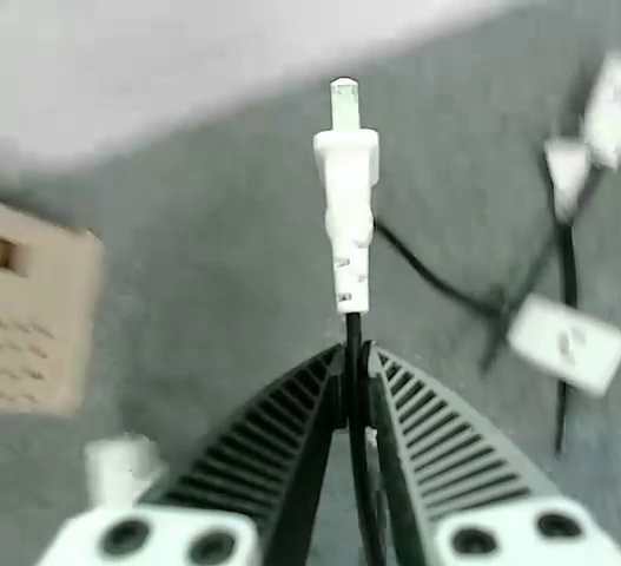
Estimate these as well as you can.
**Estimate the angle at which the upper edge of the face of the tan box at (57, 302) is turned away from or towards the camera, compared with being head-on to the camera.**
5 deg away from the camera

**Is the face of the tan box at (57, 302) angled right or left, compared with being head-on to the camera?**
right

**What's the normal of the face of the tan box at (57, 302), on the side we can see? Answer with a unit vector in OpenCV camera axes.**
[0.80, -0.10, -0.60]

